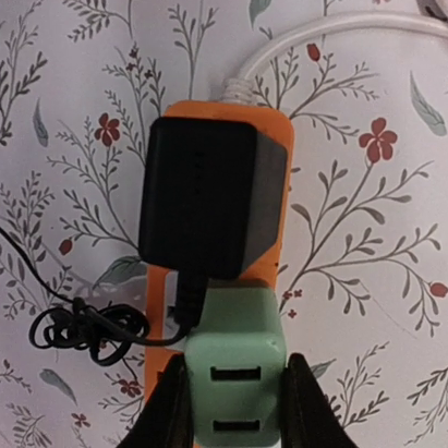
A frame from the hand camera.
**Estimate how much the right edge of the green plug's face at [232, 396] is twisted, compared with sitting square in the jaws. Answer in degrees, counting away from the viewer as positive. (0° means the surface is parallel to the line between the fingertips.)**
0

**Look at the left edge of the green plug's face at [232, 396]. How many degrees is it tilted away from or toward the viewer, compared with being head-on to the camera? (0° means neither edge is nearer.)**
1° away from the viewer

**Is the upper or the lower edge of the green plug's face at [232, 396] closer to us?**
The upper edge

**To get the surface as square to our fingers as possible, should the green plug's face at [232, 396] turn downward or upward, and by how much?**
Turn it 20° downward

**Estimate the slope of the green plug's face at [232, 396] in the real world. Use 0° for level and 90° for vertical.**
5°

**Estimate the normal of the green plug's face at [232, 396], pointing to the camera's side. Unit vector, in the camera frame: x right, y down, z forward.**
[-0.04, 0.20, -0.98]

